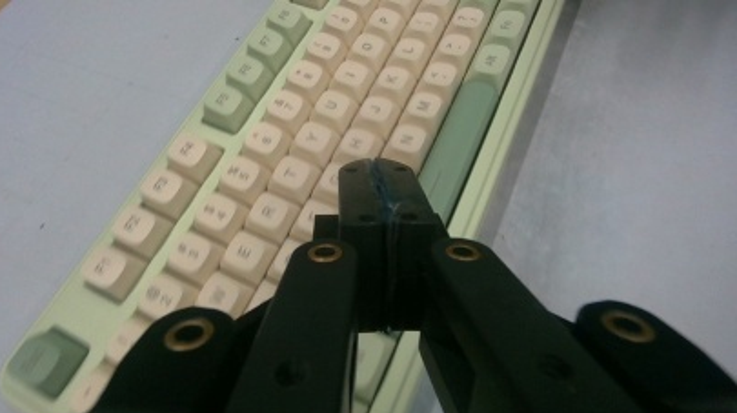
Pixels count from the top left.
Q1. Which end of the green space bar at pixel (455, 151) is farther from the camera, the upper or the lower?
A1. upper

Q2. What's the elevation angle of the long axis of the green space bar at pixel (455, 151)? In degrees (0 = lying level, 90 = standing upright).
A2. 0 degrees

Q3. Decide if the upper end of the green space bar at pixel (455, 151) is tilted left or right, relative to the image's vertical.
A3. right

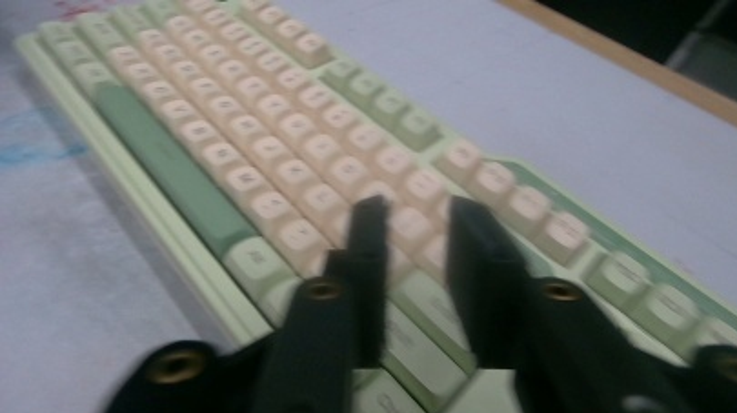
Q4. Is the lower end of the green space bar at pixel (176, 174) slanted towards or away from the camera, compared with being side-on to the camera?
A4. towards

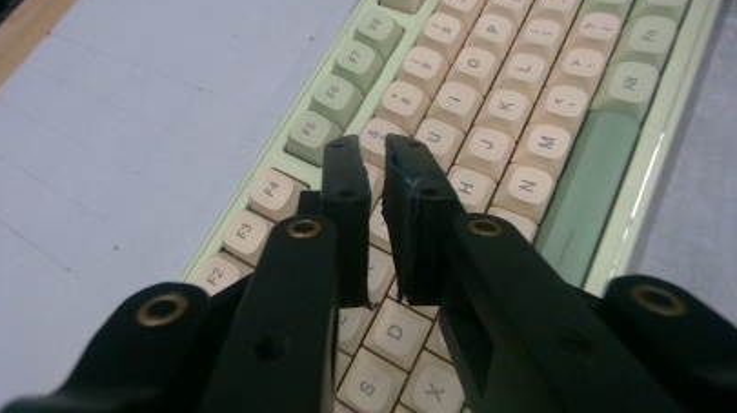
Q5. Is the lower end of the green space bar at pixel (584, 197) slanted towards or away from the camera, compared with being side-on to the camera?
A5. towards

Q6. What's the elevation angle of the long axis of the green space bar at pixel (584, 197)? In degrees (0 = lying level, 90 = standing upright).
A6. 1 degree

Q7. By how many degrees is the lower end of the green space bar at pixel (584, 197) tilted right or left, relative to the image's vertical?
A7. 22 degrees left

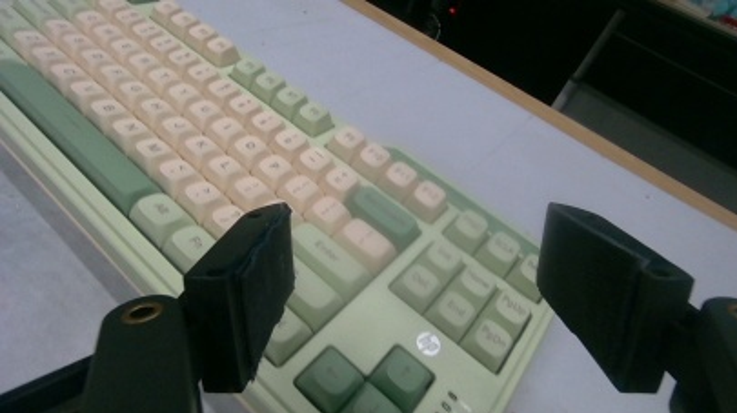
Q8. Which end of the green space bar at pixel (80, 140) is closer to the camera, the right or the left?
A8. right

